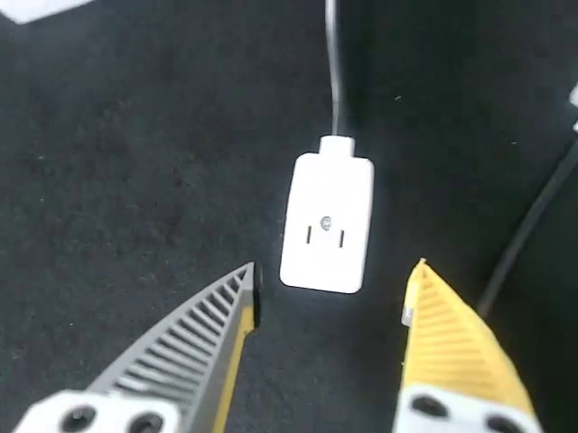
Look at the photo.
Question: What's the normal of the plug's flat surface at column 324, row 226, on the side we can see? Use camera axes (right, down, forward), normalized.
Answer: (-0.11, -0.02, -0.99)

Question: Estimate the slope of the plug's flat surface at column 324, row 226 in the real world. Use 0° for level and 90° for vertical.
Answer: 3 degrees

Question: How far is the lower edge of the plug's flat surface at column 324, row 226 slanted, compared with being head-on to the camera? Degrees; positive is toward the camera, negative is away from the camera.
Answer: 0

